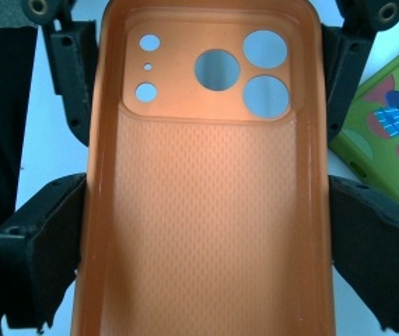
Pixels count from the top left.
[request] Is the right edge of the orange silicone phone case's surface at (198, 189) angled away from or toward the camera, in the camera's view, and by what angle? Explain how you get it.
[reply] Normal (right, down, forward): [0.09, -0.22, -0.97]
Result: 5 degrees away
